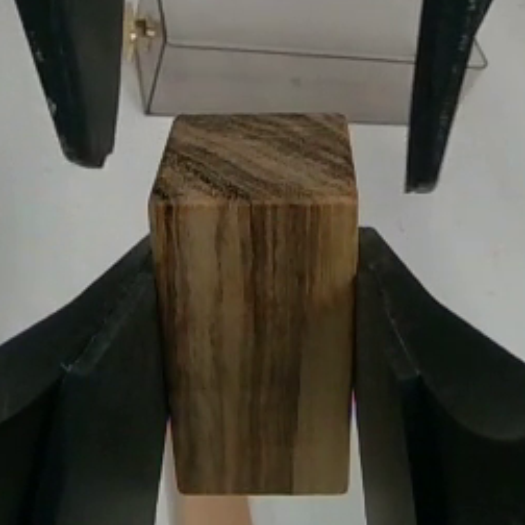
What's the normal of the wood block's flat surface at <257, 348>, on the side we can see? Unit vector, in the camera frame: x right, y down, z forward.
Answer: [-0.02, 0.58, -0.82]
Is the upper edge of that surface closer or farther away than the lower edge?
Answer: Closer.
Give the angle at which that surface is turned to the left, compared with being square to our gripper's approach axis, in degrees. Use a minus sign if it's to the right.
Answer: -1
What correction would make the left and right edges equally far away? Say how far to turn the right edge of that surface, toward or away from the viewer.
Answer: Turn it 2 deg away from the viewer.
